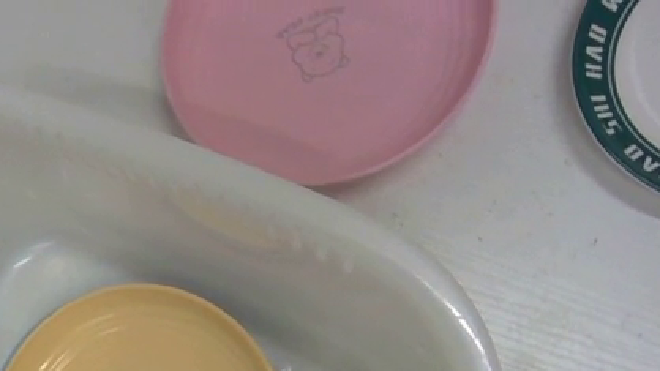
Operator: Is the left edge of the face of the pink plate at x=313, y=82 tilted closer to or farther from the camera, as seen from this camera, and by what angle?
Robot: farther by 5°
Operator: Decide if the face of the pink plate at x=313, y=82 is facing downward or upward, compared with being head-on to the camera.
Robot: up
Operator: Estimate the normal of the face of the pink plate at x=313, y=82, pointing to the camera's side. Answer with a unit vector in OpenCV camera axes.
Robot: (-0.04, -0.37, -0.93)
